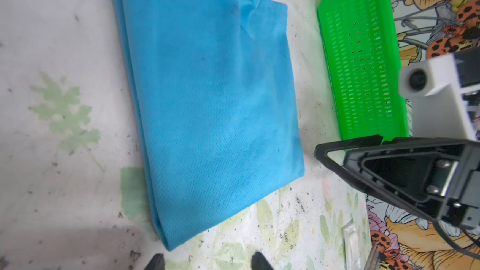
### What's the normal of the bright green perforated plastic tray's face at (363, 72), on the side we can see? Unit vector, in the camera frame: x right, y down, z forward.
x=-0.77, y=0.24, z=-0.59

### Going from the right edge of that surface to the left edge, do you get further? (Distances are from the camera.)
yes

